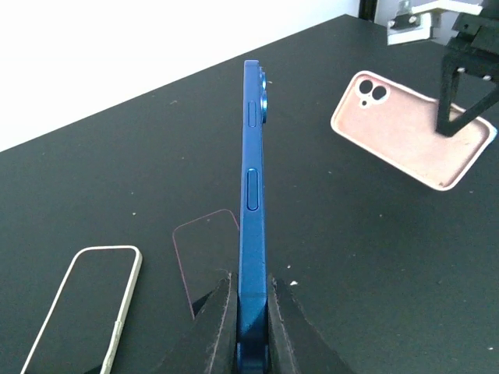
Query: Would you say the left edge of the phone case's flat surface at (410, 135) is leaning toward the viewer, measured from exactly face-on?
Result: No
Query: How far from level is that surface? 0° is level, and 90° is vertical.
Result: 60°
